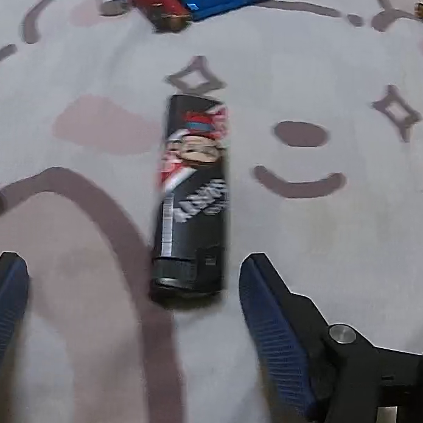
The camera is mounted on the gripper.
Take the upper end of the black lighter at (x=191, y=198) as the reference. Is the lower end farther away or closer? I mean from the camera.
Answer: closer
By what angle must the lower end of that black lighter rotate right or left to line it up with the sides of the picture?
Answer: turn it 2° right
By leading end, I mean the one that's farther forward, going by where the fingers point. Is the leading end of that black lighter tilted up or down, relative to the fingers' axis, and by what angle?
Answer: 42° up
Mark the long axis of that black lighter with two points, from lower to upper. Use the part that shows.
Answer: (x=185, y=302) and (x=194, y=94)
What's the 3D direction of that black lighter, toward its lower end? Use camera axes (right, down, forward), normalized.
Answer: (-0.01, 0.90, -0.45)
